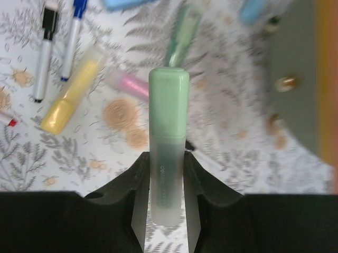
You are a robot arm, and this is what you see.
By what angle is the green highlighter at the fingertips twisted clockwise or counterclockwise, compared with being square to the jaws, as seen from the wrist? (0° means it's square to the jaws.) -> CW by 2°
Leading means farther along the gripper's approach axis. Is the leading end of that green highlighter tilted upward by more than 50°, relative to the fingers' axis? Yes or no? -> yes
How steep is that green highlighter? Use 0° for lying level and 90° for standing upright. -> 3°
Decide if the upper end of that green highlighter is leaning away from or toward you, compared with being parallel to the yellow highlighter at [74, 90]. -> toward
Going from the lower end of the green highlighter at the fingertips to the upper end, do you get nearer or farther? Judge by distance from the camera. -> nearer
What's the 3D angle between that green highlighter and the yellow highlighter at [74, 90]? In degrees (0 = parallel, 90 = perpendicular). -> 36°
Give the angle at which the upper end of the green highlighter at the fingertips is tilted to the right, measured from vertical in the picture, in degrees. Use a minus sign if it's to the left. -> 1
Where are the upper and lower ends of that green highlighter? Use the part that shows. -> [169, 67] and [165, 225]
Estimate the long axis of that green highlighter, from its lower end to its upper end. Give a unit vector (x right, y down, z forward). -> [0.03, -0.95, -0.30]
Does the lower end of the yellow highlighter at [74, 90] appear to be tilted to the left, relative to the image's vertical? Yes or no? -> yes
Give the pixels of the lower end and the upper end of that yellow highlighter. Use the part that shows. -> [47, 131] and [101, 50]
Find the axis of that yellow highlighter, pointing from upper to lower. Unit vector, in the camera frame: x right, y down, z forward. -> [-0.54, 0.84, -0.03]
